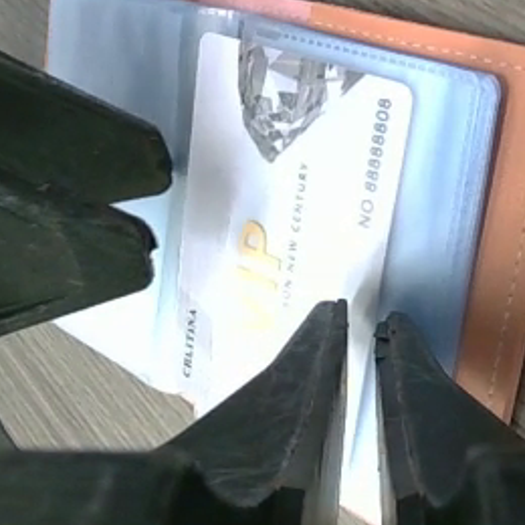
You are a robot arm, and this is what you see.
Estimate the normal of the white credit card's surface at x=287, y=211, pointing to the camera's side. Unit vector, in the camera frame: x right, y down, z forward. (-0.72, 0.18, -0.68)
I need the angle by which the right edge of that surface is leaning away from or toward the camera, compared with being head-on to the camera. Toward by 45 deg.
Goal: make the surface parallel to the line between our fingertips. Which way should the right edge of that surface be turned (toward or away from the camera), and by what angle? Turn it away from the camera by 38 deg.
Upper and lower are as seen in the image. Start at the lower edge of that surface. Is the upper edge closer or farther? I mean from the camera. Closer.
